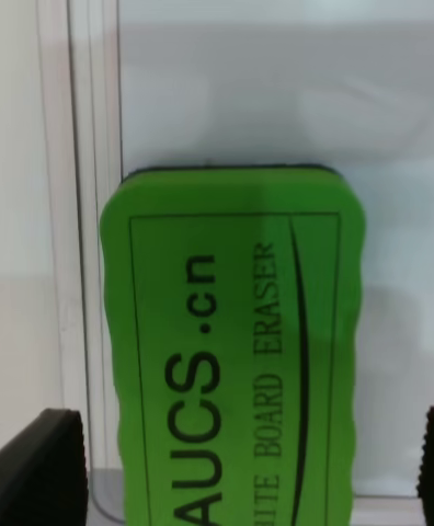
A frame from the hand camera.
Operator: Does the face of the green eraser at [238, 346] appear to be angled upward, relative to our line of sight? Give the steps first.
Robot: Normal (right, down, forward): x=-0.03, y=0.36, z=-0.93
Result: No.
